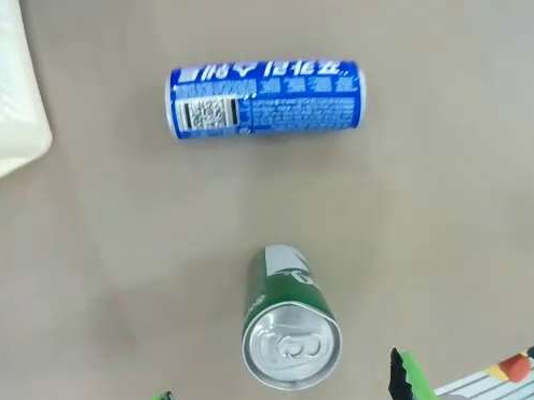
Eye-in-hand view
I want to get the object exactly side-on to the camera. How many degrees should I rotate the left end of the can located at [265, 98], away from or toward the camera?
turn it away from the camera by 1 deg
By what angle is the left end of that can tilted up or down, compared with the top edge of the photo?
down by 5 deg
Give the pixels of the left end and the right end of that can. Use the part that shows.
[165, 110] and [365, 94]
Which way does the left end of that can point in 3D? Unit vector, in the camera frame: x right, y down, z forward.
(-1.00, 0.08, 0.01)
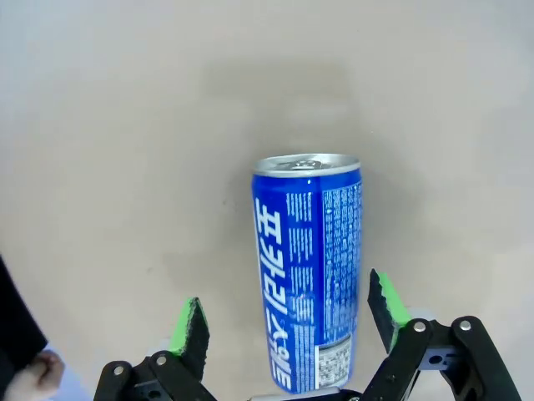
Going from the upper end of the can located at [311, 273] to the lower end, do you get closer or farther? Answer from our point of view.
farther
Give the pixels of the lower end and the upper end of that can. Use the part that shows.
[307, 393] and [310, 153]
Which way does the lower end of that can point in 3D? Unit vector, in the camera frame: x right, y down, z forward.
(0.05, 0.96, 0.27)
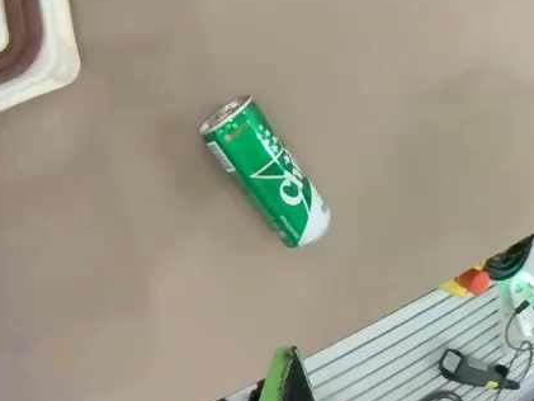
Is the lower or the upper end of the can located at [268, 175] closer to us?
the upper end
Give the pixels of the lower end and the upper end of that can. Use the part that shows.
[316, 240] and [220, 108]
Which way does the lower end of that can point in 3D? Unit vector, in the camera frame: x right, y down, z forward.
(0.57, 0.73, 0.37)
